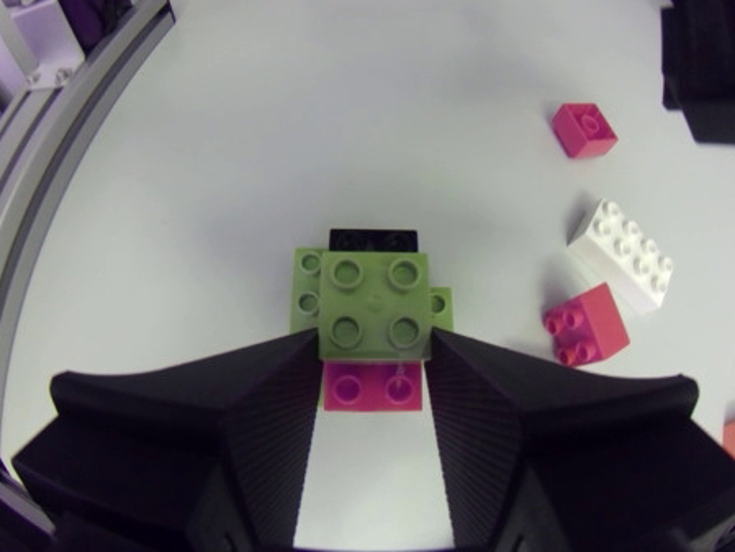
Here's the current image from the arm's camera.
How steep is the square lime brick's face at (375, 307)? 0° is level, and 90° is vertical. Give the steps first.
Normal (right, down, forward): x=0.00, y=-0.23, z=-0.97
Up: x=0.07, y=-0.31, z=-0.95
Result: 6 degrees
